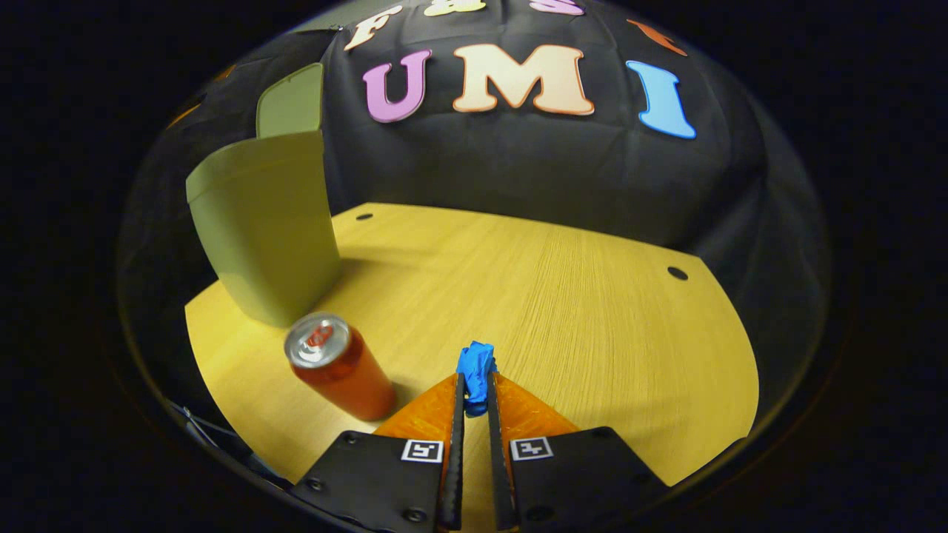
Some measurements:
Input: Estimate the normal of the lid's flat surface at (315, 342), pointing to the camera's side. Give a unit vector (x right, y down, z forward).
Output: x=0.05, y=-0.79, z=-0.61
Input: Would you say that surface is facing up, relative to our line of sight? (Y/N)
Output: Y
